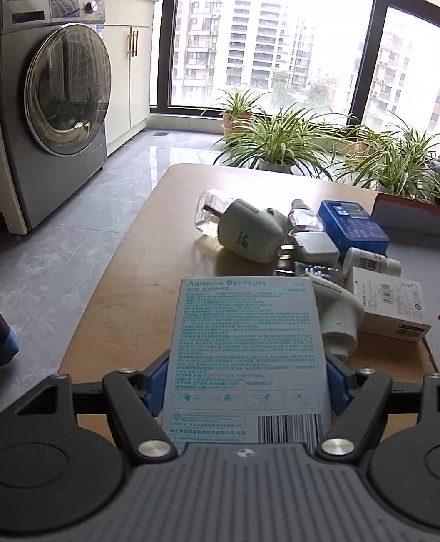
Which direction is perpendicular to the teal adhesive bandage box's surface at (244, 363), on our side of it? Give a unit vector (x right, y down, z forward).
x=-0.08, y=-0.64, z=-0.76
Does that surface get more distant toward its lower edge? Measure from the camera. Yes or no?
No
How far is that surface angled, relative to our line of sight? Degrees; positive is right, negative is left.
-1
